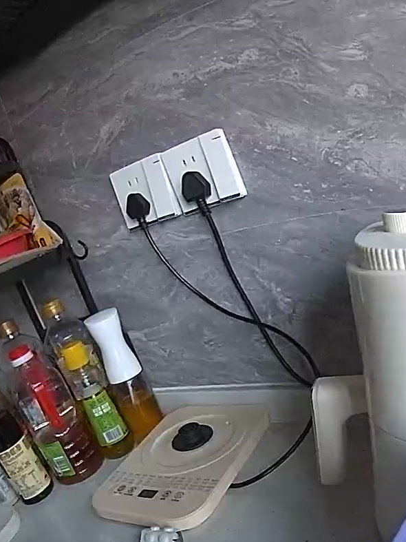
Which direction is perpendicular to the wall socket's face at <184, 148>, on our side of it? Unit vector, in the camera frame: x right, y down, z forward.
[-0.51, 0.19, -0.84]
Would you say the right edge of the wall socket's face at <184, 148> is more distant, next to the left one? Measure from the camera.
no
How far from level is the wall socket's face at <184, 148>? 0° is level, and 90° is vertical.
85°
